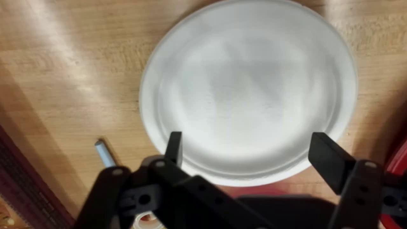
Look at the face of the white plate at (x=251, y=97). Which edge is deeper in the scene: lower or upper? lower
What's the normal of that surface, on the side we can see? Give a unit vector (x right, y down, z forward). x=-0.01, y=0.53, z=-0.85
